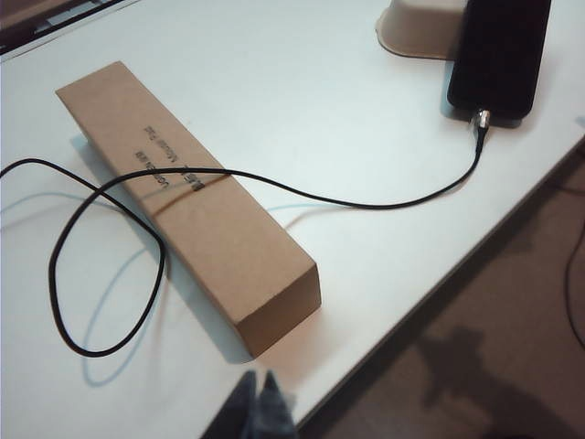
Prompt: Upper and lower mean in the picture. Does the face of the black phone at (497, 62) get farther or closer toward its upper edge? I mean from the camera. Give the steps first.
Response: Normal (right, down, forward): x=-0.10, y=-0.24, z=-0.97
Result: Farther

